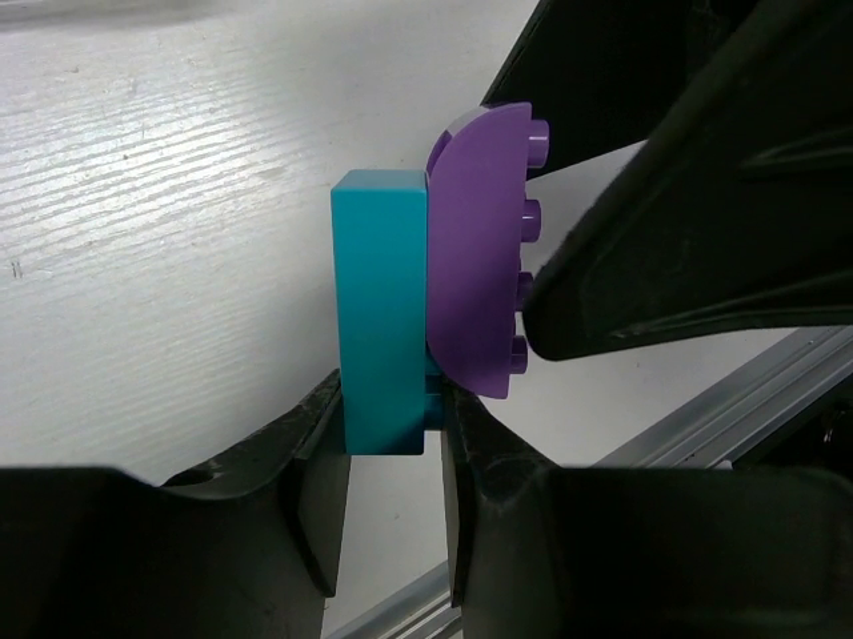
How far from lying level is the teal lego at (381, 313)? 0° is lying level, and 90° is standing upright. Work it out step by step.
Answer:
Ends: upper (378, 170); lower (384, 454)
Axis, lower to upper (right, down, forward): (0.01, -0.92, -0.39)
Up: (0.42, 0.04, -0.91)
Result: 19°.
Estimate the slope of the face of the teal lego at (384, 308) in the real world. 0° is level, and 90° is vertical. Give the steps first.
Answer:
Normal (right, down, forward): (0.02, 0.39, -0.92)
Up: (0.42, 0.04, -0.91)
Result: 30°.
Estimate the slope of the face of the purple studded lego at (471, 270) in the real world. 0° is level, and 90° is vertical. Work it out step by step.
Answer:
Normal (right, down, forward): (0.02, 0.37, -0.93)
Up: (0.42, 0.04, -0.91)
Result: 29°.
